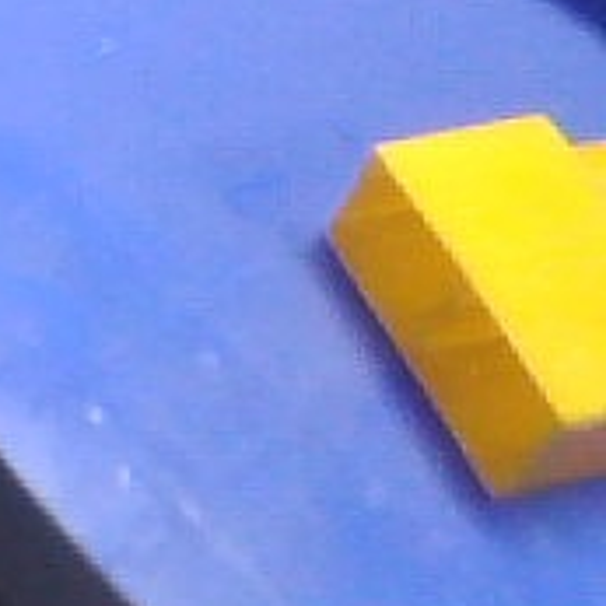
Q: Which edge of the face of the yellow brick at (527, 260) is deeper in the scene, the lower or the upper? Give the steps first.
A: Normal (right, down, forward): (0.26, -0.52, -0.81)
Result: The upper edge.
